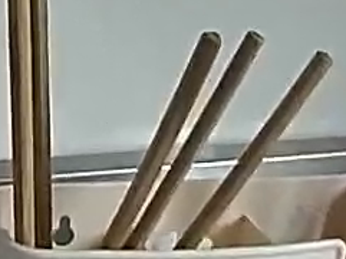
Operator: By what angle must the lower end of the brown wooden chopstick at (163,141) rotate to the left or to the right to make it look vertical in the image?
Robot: turn it right by 26 deg
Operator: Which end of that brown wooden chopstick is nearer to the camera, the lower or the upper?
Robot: upper
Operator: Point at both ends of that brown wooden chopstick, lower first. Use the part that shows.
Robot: (108,250) and (215,32)
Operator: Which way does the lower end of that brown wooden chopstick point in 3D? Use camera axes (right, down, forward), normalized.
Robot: x=-0.39, y=0.79, z=0.46
